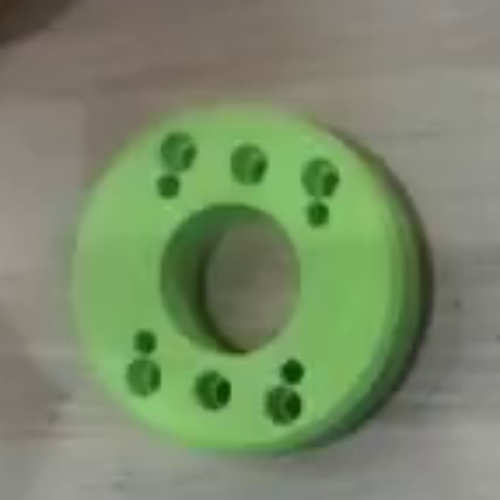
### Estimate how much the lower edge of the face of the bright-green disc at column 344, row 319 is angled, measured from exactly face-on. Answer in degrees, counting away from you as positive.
-6

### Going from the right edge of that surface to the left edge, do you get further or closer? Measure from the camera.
further

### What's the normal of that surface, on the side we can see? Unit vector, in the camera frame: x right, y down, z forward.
(-0.43, -0.15, -0.89)

